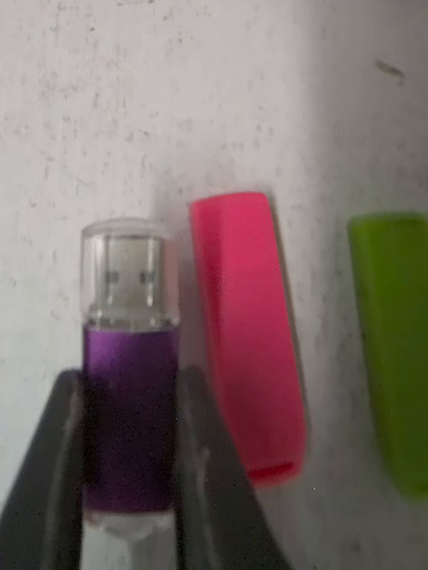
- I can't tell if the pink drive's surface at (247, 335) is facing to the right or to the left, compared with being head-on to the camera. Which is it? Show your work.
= Normal (right, down, forward): x=0.29, y=0.11, z=-0.95
Result: right
